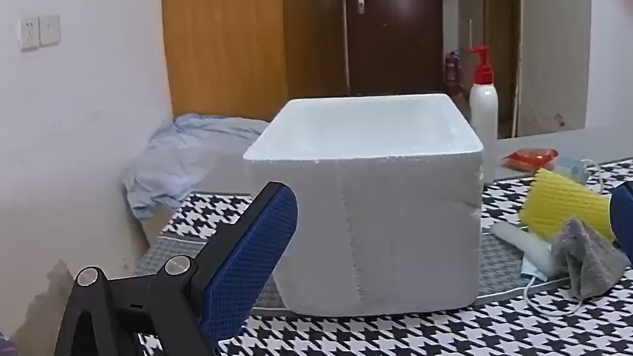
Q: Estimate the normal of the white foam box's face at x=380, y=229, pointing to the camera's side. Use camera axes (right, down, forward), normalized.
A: x=-0.14, y=0.45, z=-0.88
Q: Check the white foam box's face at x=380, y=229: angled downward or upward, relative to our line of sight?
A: downward
